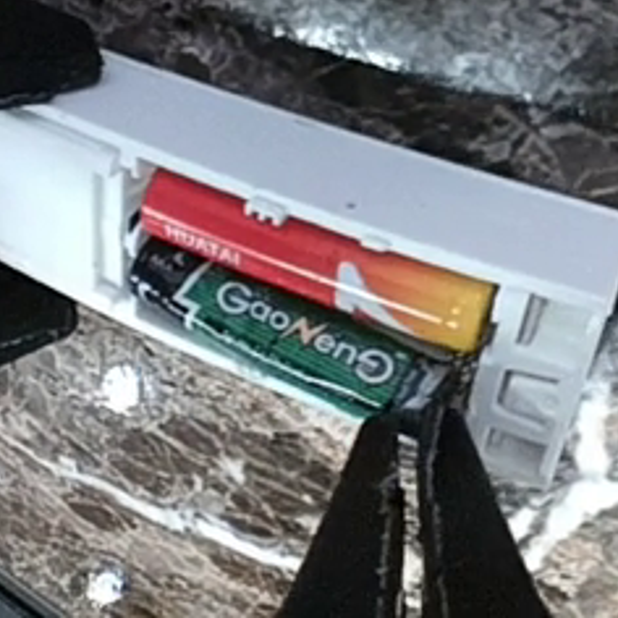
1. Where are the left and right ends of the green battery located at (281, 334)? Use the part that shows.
(133, 259) and (432, 402)
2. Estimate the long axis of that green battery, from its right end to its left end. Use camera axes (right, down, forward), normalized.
[-0.86, -0.39, 0.33]
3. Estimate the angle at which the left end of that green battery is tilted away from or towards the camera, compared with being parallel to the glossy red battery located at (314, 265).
Away by 2 deg.
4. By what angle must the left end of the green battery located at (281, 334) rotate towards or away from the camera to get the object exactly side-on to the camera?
Turn it towards the camera by 21 deg.
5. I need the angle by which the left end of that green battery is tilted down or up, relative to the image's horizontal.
Up by 25 deg.
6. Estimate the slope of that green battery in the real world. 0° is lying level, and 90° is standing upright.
4 deg.
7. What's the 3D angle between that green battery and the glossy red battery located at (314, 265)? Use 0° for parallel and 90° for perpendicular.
4 deg.
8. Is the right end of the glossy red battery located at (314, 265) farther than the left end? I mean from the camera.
No.
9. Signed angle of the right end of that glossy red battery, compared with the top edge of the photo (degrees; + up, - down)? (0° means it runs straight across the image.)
-20
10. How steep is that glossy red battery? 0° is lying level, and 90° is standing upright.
0 deg.
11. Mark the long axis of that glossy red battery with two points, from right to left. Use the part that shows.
(487, 324) and (143, 198)
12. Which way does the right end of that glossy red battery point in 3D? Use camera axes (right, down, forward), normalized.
[0.89, 0.34, -0.29]
